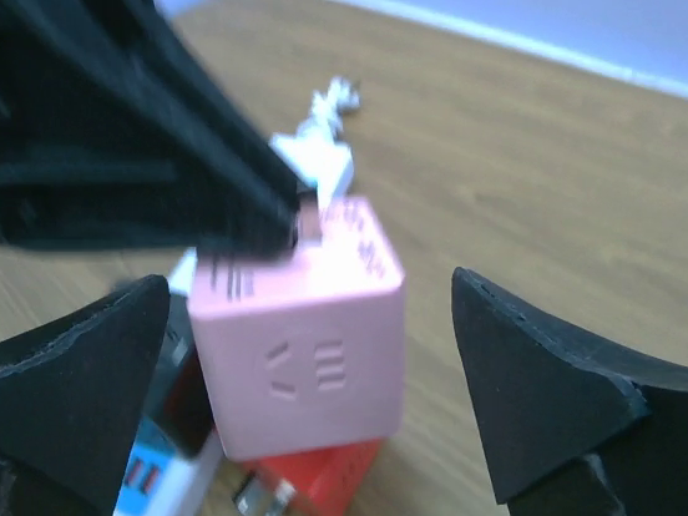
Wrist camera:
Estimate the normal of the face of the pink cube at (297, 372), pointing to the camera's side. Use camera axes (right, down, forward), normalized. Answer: x=0.17, y=0.52, z=-0.83
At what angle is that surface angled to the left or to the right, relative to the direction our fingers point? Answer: Right by 9°.
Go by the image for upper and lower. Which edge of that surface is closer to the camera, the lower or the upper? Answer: Upper.
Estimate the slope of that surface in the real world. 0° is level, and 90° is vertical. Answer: 74°.
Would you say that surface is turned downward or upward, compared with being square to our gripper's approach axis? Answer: Up.
